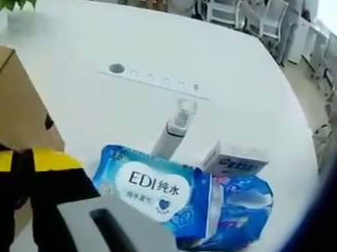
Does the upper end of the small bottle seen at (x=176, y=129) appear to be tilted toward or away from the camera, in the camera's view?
Toward
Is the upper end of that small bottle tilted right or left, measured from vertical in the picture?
Right
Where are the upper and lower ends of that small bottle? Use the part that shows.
(x=191, y=100) and (x=158, y=158)
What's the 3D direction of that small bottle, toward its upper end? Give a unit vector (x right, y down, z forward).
[0.40, -0.74, -0.54]
